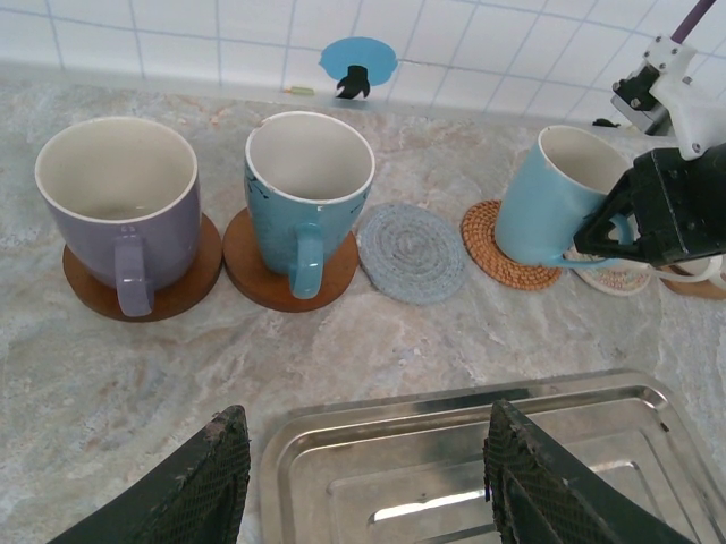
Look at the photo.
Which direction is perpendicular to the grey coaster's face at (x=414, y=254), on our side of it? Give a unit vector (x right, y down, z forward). [0.24, -0.54, -0.80]
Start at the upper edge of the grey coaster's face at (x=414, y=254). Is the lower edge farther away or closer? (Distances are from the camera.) closer
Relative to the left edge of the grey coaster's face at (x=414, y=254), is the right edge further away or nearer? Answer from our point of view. further away
